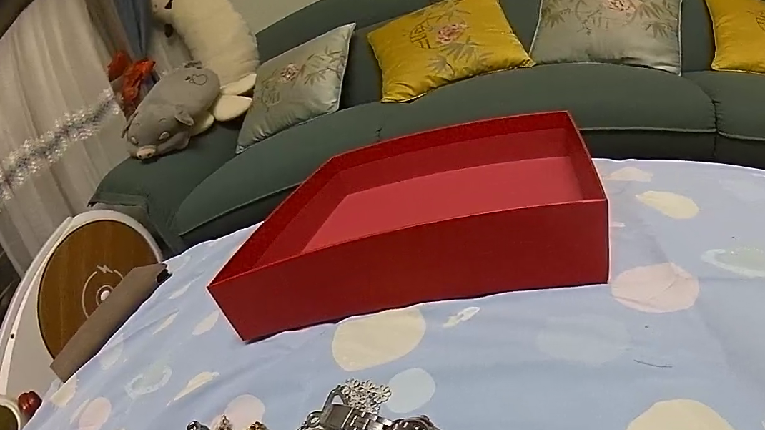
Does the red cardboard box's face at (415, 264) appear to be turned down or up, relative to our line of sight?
Down

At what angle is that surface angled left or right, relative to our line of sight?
12° left

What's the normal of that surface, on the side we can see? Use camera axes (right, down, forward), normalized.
(-0.24, 0.44, -0.86)

